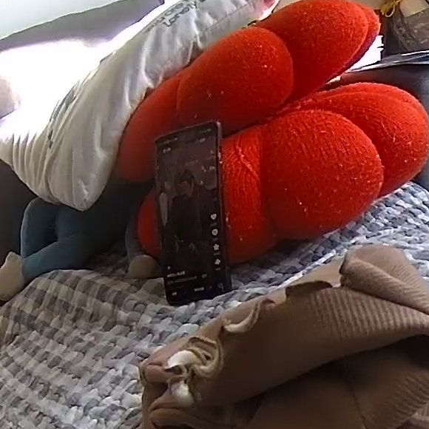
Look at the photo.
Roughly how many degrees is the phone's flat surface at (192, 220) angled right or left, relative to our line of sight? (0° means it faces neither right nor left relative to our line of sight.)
left by 29°

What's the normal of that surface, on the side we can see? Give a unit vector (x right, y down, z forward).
x=-0.46, y=0.04, z=-0.89

